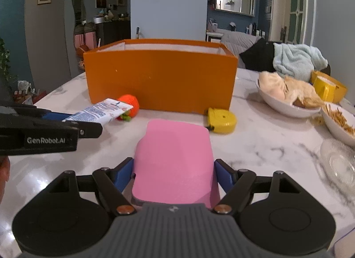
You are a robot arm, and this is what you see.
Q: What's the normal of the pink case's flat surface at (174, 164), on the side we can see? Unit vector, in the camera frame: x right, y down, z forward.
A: x=0.10, y=-0.73, z=-0.67
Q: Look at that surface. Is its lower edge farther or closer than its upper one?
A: Closer.
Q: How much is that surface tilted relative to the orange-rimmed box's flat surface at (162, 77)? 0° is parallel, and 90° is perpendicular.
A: 85 degrees.
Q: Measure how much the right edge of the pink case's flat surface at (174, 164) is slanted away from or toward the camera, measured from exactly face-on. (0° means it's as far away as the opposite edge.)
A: Away by 6 degrees.
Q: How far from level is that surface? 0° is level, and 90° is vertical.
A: 7 degrees.
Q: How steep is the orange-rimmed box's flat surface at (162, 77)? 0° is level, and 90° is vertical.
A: 90 degrees.
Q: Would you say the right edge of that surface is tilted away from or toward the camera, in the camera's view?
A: Toward.
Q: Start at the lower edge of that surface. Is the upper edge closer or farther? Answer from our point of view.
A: Closer.
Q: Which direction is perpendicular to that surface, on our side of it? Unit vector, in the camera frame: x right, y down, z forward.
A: x=-0.12, y=0.59, z=-0.80
